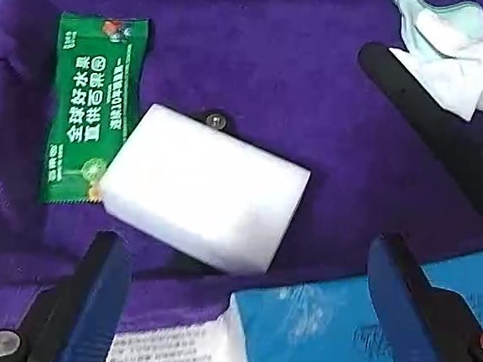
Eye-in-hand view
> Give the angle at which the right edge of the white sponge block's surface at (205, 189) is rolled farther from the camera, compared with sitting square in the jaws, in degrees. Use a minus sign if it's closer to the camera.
5
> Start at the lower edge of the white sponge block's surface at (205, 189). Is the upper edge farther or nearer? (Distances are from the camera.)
Farther.
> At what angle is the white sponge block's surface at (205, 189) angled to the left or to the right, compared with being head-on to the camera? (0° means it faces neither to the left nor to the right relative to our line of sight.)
To the right by 1°.
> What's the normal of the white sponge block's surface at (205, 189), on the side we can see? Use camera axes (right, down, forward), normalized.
(0.08, -0.44, -0.89)
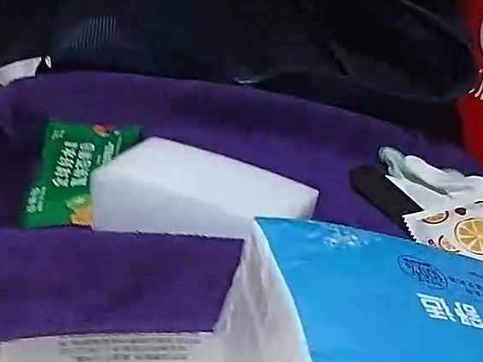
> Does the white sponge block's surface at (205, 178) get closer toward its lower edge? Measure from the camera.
Yes.
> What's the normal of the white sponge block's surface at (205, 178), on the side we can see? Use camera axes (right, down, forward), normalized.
(0.19, -0.87, -0.45)
